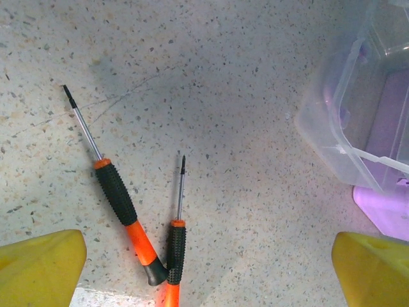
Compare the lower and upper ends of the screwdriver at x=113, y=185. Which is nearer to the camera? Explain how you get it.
Ends: upper x=64, y=84; lower x=160, y=283
Axis, lower to upper (right, down, forward): [-0.37, -0.91, -0.17]
Result: The upper end
